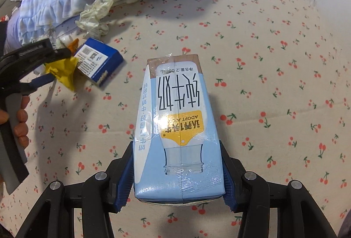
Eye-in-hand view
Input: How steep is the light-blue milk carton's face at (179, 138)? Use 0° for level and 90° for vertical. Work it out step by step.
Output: Normal (right, down, forward): x=-0.10, y=-0.41, z=-0.90
Up: x=-0.18, y=-0.31, z=-0.93
Result: 8 degrees
